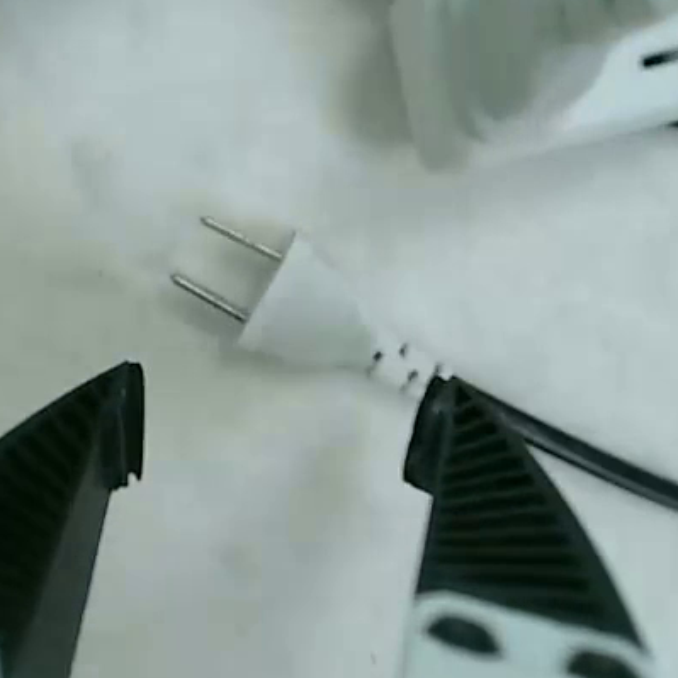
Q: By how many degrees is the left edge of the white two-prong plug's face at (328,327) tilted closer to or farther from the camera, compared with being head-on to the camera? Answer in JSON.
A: {"direction": "closer", "degrees": 6}
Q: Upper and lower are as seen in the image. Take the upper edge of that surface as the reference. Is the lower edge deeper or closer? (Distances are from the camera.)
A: deeper
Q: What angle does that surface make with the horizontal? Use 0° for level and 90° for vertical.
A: 2°
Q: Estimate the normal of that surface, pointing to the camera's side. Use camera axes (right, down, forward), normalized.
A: x=0.12, y=0.25, z=-0.96
